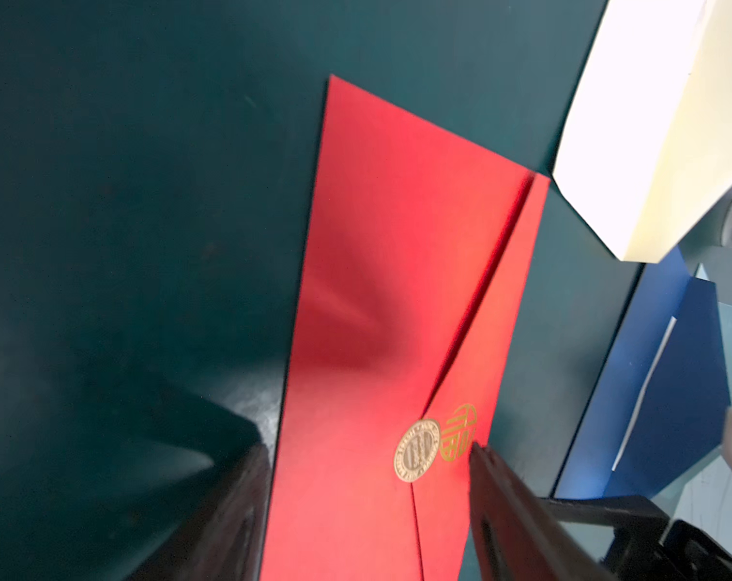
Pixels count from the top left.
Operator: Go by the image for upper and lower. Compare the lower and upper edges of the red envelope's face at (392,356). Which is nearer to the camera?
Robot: Upper
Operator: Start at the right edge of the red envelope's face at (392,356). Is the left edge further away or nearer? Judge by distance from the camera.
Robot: Nearer
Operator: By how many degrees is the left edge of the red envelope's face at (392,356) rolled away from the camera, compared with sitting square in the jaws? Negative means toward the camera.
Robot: -33
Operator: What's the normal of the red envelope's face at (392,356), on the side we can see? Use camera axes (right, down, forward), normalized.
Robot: x=0.54, y=0.23, z=-0.81
